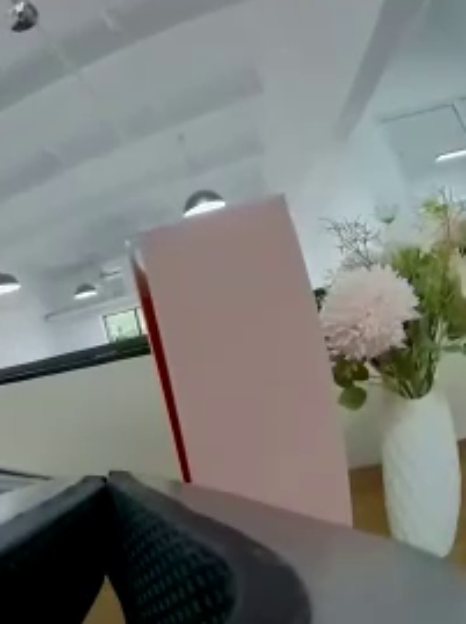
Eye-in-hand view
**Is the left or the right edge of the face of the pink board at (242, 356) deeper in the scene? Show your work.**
Normal (right, down, forward): x=0.19, y=-0.06, z=-0.98
Result: right

